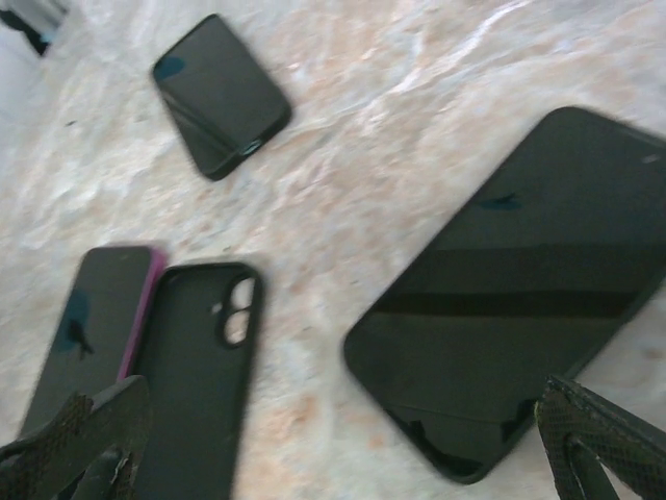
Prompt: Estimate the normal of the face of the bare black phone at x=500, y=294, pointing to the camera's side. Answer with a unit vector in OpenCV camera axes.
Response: [-0.39, -0.36, -0.85]

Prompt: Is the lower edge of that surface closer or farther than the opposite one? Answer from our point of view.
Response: closer

